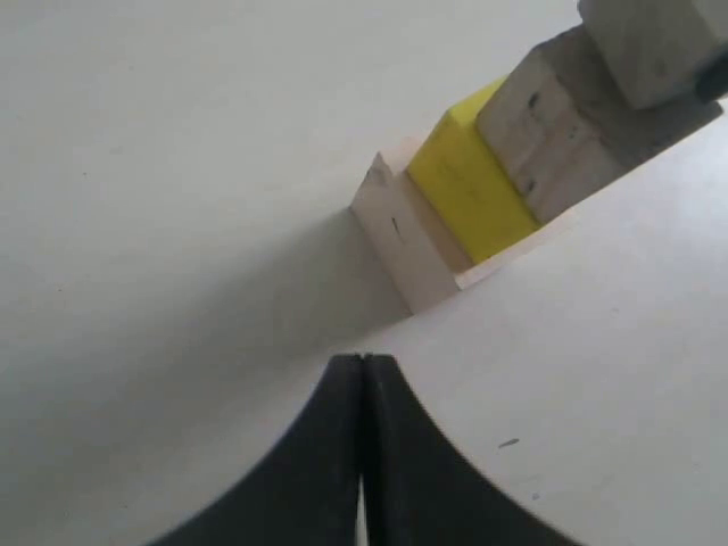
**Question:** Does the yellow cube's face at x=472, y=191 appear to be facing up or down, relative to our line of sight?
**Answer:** Down

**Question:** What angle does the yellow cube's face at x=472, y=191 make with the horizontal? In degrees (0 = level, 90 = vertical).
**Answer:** 90°

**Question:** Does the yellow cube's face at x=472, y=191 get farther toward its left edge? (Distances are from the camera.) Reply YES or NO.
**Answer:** YES

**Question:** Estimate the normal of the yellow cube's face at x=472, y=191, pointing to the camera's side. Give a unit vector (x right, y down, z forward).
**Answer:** [-0.80, 0.51, -0.31]

